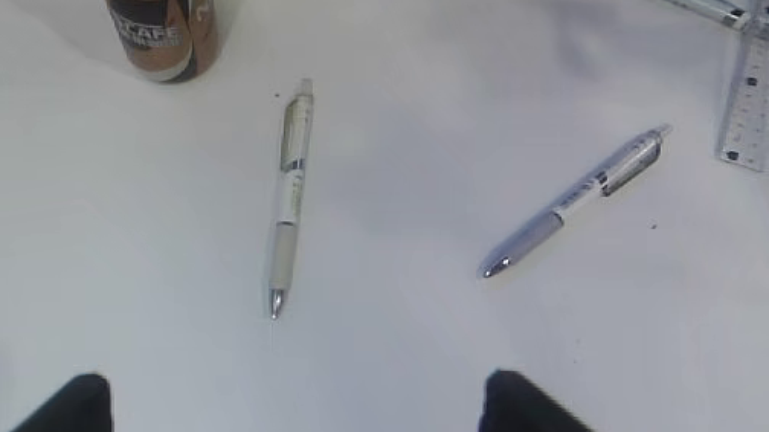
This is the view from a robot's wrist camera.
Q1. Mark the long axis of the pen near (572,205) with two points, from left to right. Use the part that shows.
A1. (482,275) and (671,128)

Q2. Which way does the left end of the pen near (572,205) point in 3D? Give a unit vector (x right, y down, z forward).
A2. (-0.76, 0.56, -0.32)

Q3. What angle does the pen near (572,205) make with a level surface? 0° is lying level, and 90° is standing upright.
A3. 1°

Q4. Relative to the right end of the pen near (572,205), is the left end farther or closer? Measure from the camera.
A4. closer

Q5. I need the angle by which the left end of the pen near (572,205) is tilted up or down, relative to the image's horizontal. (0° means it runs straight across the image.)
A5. down by 38°

